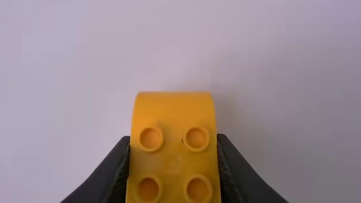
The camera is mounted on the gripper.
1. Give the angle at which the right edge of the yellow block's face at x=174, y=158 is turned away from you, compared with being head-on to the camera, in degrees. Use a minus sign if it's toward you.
-1
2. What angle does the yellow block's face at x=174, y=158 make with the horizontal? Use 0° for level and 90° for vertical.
13°.
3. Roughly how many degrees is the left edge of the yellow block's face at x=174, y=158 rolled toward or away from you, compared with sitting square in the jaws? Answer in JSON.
{"direction": "away", "degrees": 1}
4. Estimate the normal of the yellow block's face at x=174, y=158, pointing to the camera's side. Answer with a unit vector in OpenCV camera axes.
(0.00, -0.22, -0.98)
